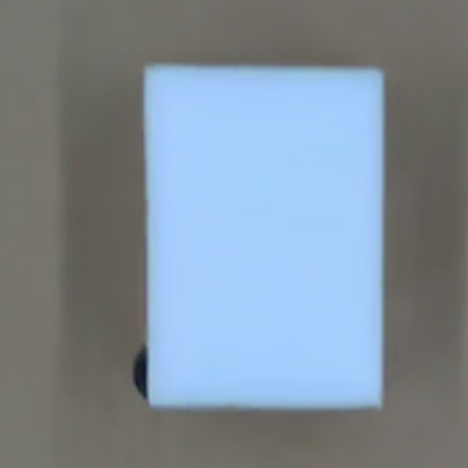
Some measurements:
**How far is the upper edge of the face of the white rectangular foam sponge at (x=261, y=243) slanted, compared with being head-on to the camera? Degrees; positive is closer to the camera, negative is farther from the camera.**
6

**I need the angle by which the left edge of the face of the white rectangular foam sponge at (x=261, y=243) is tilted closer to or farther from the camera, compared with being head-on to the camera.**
Closer by 3°

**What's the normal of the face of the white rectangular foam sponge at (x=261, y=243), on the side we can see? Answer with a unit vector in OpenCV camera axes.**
x=0.02, y=0.09, z=-1.00

